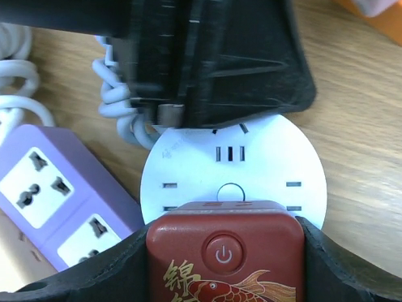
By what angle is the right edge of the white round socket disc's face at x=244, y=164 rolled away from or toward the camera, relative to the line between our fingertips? 3° toward the camera.
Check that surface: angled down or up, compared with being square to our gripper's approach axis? Up.
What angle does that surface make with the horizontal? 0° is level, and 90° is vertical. 9°.
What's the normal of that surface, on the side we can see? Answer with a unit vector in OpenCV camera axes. [-0.17, -0.01, -0.98]
